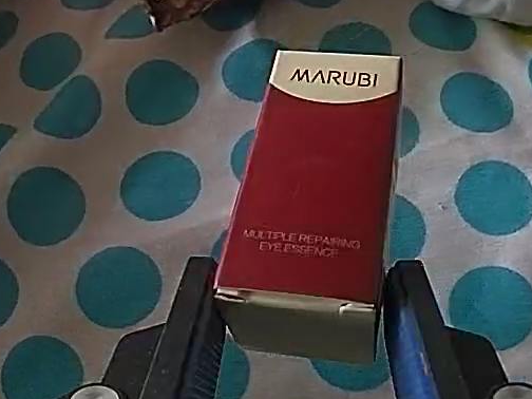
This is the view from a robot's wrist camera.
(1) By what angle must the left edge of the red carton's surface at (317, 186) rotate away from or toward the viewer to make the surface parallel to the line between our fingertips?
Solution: Turn it 3 deg toward the viewer
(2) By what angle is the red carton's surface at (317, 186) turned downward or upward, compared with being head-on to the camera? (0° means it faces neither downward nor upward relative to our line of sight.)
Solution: 34 deg upward
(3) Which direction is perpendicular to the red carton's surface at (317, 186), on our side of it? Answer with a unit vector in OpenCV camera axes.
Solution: (-0.10, -0.54, -0.84)
